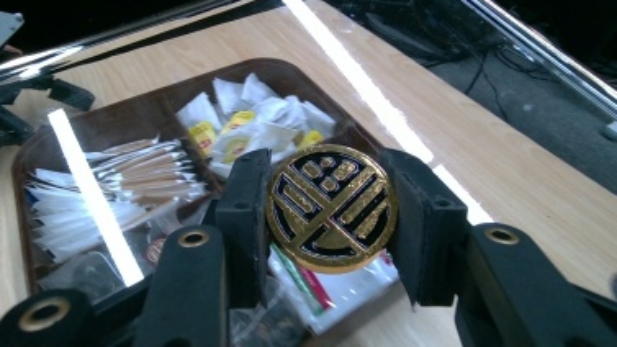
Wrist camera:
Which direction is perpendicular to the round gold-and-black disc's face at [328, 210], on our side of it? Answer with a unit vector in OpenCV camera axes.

(0.00, -0.55, -0.83)

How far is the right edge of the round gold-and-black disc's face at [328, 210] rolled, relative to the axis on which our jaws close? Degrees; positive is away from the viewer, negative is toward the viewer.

-2

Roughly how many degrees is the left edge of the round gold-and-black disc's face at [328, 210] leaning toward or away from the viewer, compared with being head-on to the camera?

3 deg toward the viewer

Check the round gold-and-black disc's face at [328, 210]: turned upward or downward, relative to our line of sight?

upward

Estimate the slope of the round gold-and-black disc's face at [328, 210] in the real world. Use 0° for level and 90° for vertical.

6 deg

